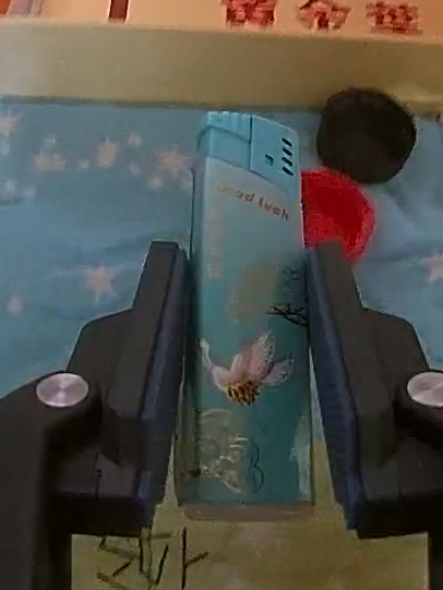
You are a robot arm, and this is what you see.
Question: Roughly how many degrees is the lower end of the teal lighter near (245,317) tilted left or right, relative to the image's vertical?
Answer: Right by 1°

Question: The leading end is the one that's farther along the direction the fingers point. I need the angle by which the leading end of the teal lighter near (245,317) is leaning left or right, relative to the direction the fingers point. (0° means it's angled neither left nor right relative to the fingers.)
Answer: Left by 1°

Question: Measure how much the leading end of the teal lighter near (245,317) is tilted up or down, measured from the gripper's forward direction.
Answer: Up by 34°

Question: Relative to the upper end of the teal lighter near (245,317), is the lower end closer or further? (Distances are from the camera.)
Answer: Closer

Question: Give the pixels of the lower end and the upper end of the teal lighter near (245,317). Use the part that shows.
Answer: (247,518) and (243,114)

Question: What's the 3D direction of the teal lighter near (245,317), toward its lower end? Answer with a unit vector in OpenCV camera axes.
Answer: x=-0.01, y=0.92, z=-0.39

